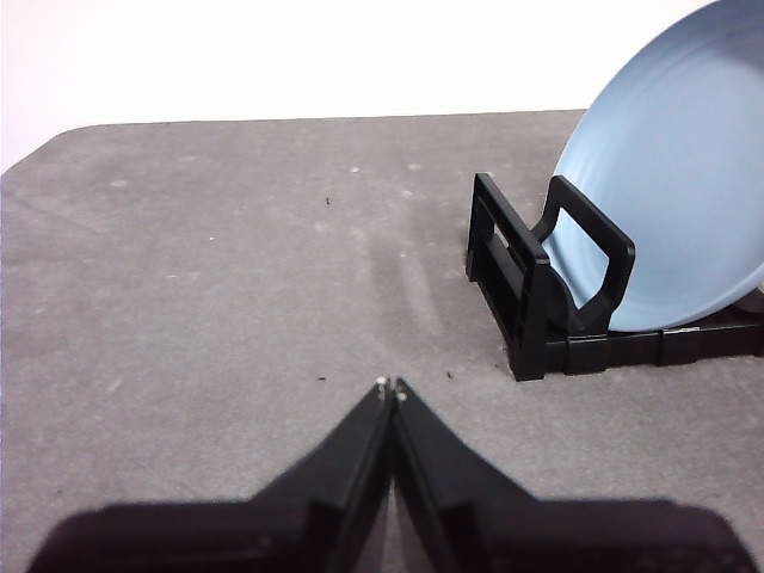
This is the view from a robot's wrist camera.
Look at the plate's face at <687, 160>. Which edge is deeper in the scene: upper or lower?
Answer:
The upper edge.
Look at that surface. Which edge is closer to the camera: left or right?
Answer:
The right edge.
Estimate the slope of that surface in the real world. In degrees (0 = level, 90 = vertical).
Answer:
68°.
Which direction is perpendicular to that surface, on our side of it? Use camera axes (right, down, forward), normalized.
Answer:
x=-0.88, y=-0.15, z=-0.44
